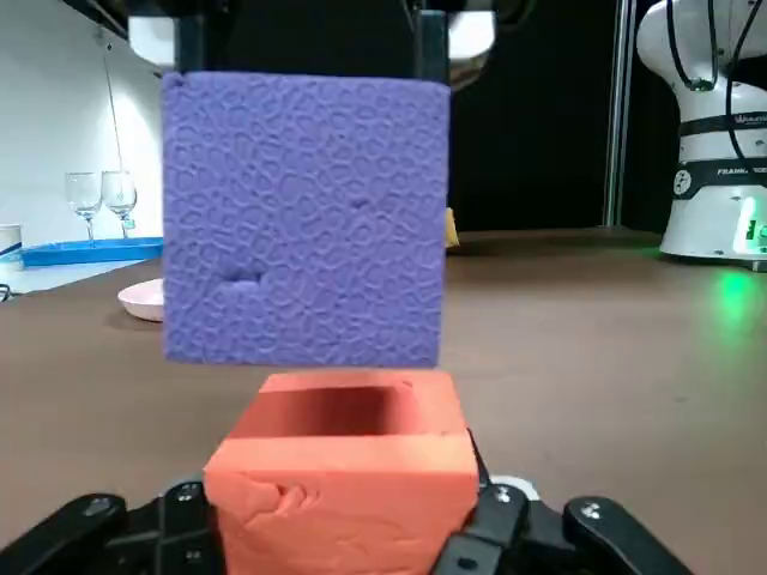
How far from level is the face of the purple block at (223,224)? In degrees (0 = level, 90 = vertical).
86°
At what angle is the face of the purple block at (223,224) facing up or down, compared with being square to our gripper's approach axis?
1° down
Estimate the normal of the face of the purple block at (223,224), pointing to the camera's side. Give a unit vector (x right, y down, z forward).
(-0.03, 0.13, -0.99)
